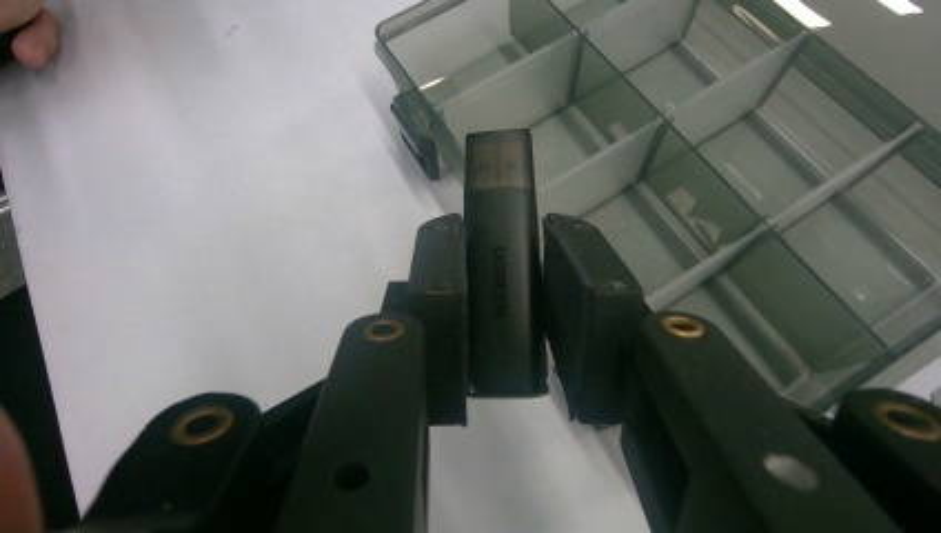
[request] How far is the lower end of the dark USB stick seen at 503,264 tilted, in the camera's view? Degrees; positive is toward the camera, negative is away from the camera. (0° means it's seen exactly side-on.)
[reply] 21
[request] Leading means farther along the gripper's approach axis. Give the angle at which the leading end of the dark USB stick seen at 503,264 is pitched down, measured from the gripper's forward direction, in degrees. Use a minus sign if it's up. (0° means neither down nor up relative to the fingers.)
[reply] -53
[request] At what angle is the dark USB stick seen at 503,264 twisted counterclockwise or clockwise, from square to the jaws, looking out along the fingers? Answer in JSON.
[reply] {"direction": "counterclockwise", "degrees": 2}
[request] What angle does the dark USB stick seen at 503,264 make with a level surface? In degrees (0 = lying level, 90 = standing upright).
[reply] 1 deg.
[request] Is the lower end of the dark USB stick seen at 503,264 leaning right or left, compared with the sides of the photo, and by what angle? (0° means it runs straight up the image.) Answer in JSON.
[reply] {"direction": "right", "degrees": 3}
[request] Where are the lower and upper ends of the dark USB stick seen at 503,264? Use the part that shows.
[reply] 509,396 and 497,133
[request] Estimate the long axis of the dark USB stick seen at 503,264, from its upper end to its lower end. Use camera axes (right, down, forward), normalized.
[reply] x=0.02, y=0.94, z=-0.33
